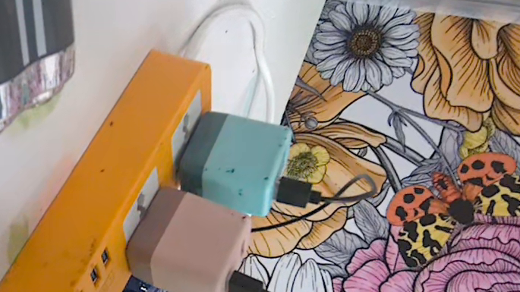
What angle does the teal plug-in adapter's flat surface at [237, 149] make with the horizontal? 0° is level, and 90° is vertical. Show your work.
Normal (right, down, forward): [0.03, -0.65, -0.76]
Up: [0.94, 0.28, -0.18]
Result: 89°
